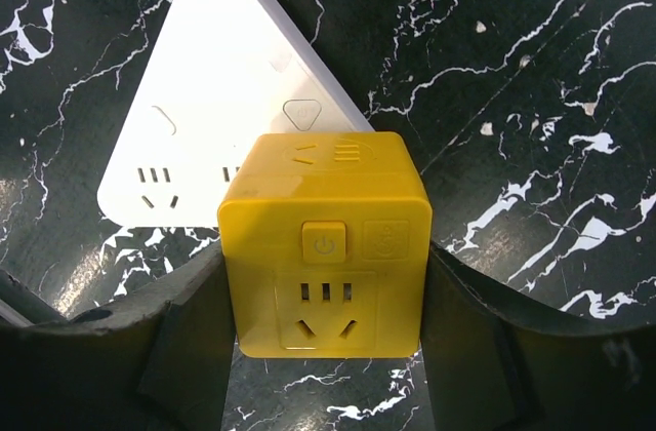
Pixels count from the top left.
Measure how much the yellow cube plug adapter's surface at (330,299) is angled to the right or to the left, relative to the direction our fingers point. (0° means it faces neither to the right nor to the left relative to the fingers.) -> To the left by 1 degree.
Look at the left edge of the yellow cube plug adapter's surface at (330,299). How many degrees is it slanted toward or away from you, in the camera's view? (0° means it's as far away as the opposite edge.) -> Away from me by 1 degree.
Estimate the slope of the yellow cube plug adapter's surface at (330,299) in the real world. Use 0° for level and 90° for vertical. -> 11 degrees.
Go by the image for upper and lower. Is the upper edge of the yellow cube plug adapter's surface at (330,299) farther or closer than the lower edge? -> Closer.
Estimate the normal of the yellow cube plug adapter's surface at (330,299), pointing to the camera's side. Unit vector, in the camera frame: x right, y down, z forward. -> [-0.02, 0.47, -0.88]
